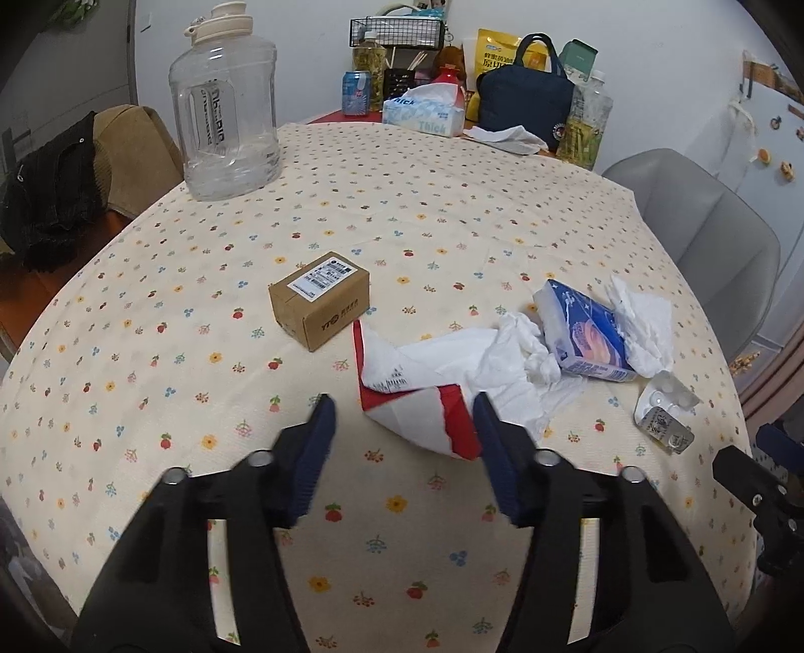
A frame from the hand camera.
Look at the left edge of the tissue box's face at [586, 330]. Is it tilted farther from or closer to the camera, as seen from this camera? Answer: Closer
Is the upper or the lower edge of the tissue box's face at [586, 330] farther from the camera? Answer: The upper edge
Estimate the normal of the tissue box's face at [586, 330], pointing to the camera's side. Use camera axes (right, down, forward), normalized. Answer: (0.28, -0.52, -0.81)
